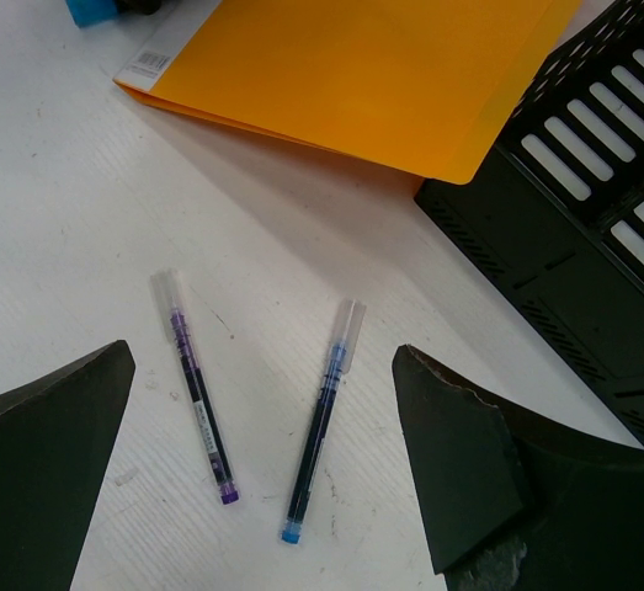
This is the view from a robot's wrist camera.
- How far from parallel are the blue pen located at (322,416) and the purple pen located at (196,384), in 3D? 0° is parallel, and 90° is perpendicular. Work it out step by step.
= Ends: lower (287,542); upper (354,300)
Axis, upper to lower (right, down, forward): x=-0.27, y=0.90, z=-0.34
Other ends: upper (163,271); lower (230,503)
Other axis, lower to upper: x=-0.35, y=-0.89, z=0.28
Result: 36 degrees
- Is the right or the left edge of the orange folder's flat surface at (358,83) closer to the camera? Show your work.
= Normal (right, down, forward): x=-0.21, y=-0.40, z=-0.89
Result: the right edge
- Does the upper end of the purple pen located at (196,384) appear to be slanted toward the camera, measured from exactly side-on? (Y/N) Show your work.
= Ends: upper (163,271); lower (230,503)
Axis, lower to upper (right, down, forward): x=-0.35, y=-0.89, z=0.28
Result: N
